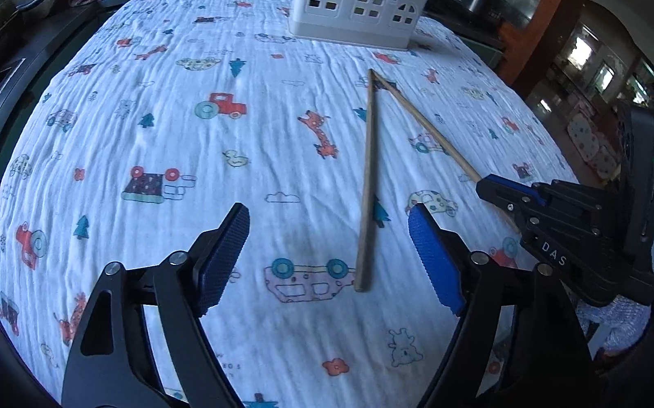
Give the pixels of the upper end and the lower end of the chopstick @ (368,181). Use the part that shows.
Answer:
(371,69) and (361,291)
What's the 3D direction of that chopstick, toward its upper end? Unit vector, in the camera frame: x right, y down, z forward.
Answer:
x=0.13, y=-0.87, z=0.47
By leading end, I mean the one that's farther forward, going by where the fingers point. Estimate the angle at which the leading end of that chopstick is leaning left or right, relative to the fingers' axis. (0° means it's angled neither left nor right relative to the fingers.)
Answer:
right by 9°
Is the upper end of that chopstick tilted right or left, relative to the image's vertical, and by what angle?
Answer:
right by 3°
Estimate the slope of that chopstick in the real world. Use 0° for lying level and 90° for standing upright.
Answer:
2°
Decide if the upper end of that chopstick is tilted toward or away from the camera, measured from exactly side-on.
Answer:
away from the camera
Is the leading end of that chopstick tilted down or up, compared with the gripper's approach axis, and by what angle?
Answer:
up by 32°
